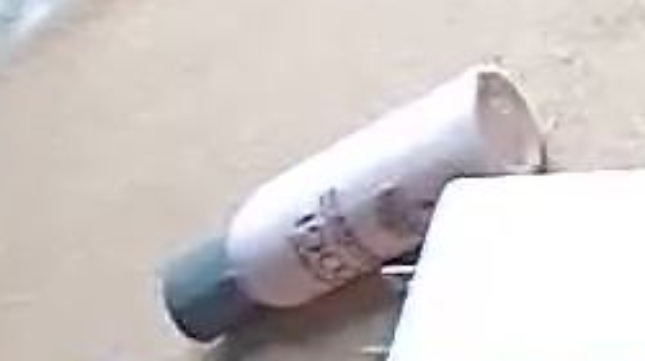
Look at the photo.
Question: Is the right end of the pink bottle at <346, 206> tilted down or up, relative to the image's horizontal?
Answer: Up

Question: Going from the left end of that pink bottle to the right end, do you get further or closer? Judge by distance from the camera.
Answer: Closer

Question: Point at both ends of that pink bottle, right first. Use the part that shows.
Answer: <525, 97> and <172, 321>

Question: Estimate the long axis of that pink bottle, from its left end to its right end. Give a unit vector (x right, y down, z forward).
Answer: (0.72, -0.42, -0.56)

